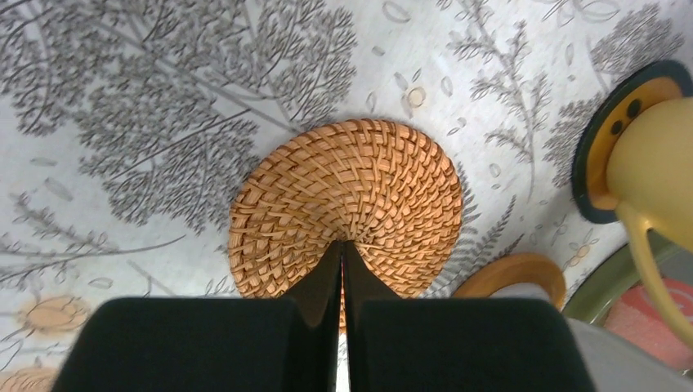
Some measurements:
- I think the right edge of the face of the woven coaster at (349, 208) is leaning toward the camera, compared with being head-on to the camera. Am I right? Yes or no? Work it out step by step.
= Normal (right, down, forward): x=0.28, y=0.36, z=-0.89
Result: no
